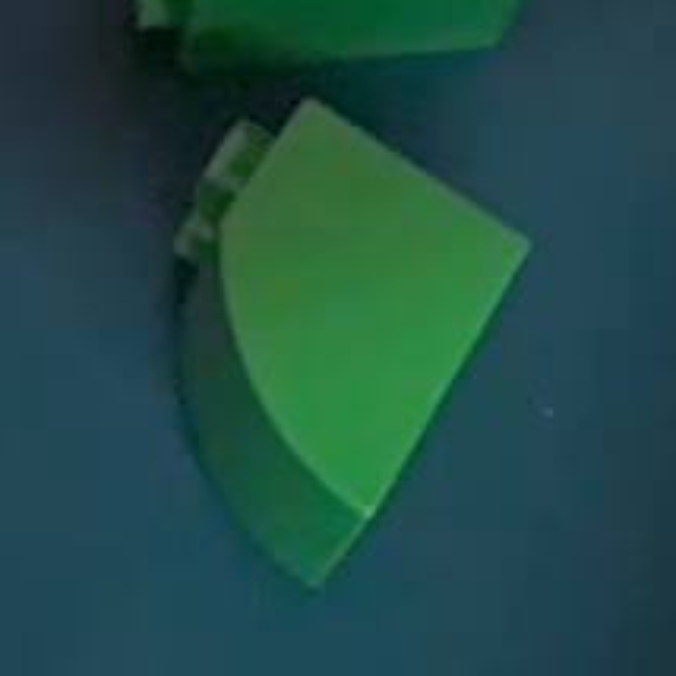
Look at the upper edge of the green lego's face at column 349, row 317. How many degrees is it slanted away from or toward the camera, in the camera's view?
16° away

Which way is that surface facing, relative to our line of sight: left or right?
right

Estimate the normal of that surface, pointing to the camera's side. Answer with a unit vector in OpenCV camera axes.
x=0.17, y=-0.26, z=-0.95

